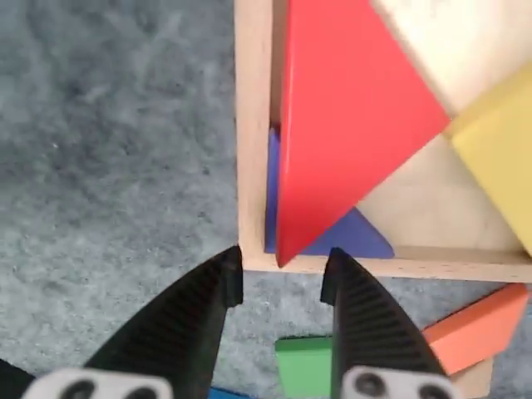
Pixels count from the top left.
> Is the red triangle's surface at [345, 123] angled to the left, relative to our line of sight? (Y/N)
N
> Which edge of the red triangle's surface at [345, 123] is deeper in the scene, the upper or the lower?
Lower.
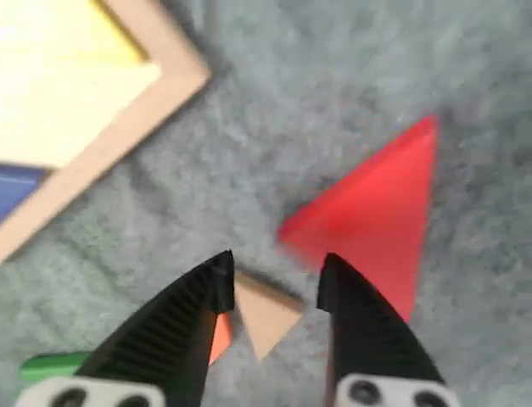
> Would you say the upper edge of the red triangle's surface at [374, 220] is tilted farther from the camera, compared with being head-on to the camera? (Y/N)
N
